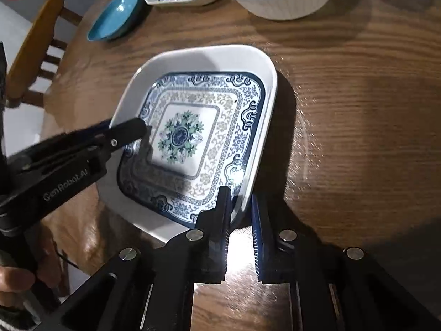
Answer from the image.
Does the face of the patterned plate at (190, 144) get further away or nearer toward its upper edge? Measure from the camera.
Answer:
Further away
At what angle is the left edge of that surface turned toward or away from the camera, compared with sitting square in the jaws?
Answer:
Away from the camera by 21 degrees
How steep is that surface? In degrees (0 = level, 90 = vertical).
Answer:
1 degree
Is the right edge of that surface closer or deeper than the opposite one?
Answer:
Closer
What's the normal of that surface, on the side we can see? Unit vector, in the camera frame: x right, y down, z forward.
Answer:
(-0.44, -0.16, -0.88)
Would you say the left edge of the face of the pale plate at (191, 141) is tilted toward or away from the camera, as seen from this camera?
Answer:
Away from the camera
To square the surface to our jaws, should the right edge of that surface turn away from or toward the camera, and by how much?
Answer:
Turn it away from the camera by 21 degrees
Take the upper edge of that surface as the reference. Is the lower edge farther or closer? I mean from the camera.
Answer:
Closer
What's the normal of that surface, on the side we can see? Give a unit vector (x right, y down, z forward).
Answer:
(-0.44, -0.16, -0.88)
